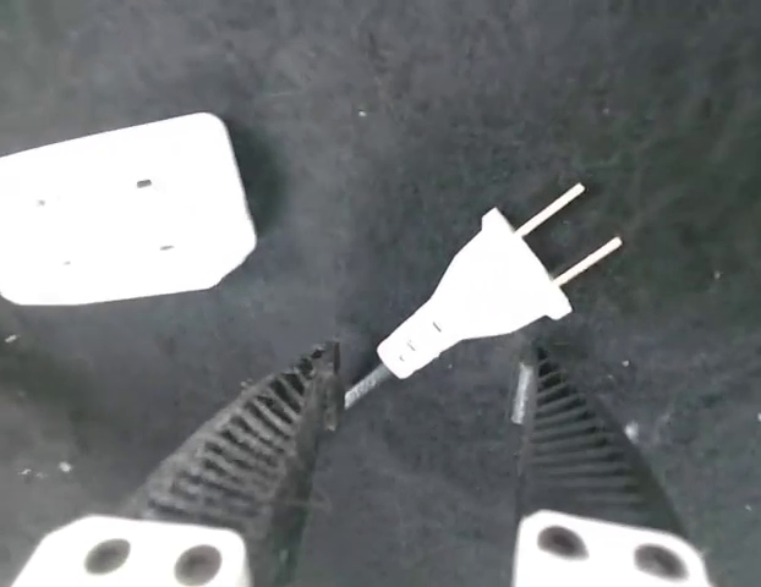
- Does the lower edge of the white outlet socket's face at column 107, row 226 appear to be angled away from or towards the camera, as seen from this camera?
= away
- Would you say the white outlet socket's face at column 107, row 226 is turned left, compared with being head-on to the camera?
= yep
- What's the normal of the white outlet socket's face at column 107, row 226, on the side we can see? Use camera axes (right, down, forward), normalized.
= [-0.13, 0.44, -0.89]
